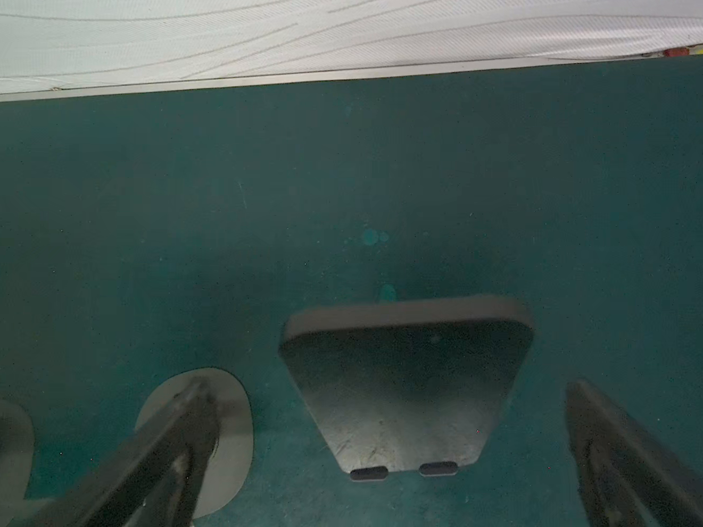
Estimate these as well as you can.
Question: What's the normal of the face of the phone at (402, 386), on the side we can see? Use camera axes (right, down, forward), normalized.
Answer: (-0.03, 0.79, -0.61)

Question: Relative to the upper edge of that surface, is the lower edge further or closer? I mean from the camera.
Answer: further

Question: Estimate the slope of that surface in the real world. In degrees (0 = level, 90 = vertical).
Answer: 61 degrees

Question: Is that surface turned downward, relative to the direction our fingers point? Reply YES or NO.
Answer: YES

